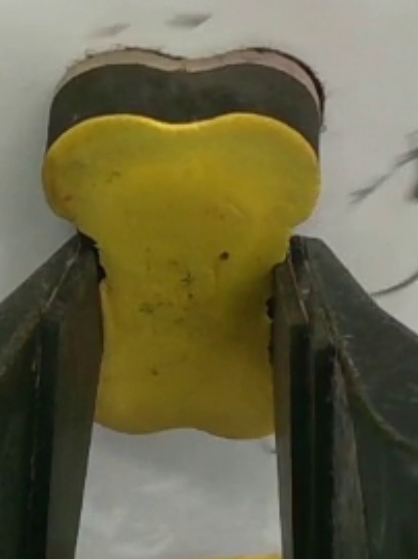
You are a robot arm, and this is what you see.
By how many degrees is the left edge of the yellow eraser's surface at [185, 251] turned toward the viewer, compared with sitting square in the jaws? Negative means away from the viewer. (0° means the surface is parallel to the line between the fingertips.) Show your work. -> Normal (right, down, forward): [-0.04, 0.66, -0.75]
Line between the fingertips: [1.00, 0.00, -0.01]
Result: -2
